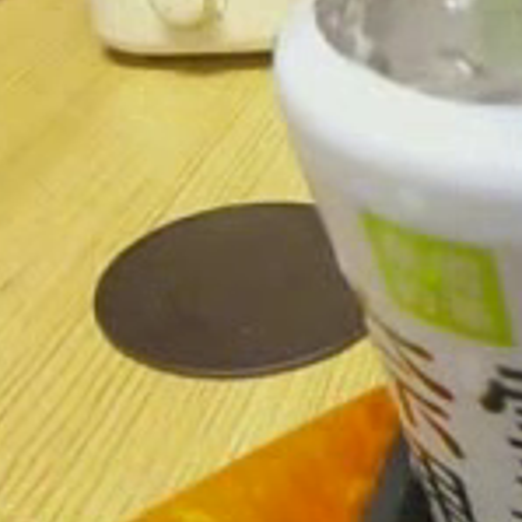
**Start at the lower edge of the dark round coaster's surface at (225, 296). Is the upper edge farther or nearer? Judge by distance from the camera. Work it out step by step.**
Normal (right, down, forward): [-0.12, -0.78, -0.62]
Result: farther

